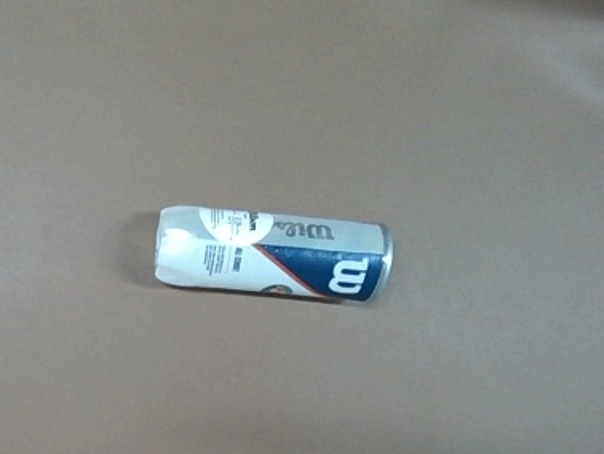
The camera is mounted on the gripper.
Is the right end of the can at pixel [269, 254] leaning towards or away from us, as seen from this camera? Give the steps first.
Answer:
Ends: right [390, 267]; left [156, 241]
Axis, left to right (right, down, forward): [0.96, 0.14, 0.24]
Result: away
